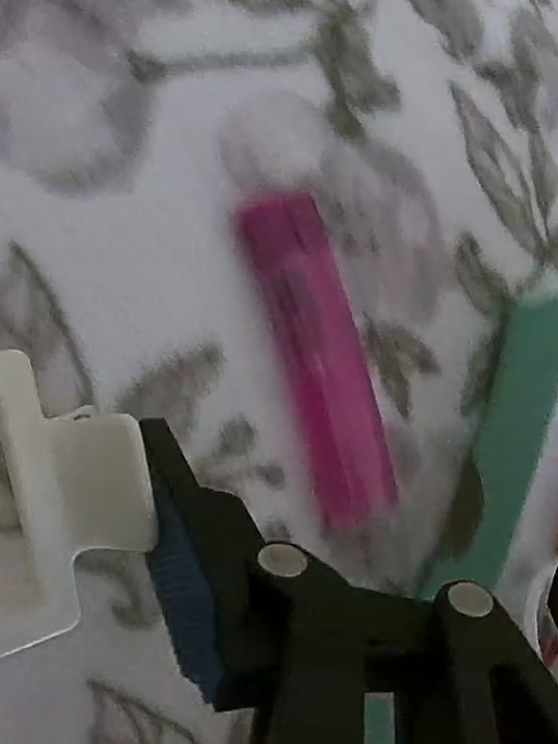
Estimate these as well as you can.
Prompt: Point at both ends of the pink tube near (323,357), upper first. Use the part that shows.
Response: (267,191) and (365,527)

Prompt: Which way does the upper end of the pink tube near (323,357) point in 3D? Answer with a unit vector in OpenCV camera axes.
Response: x=-0.30, y=-0.94, z=-0.15

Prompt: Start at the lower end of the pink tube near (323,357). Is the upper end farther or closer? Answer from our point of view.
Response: closer

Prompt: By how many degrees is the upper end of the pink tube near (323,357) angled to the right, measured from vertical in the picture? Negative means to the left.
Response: -16

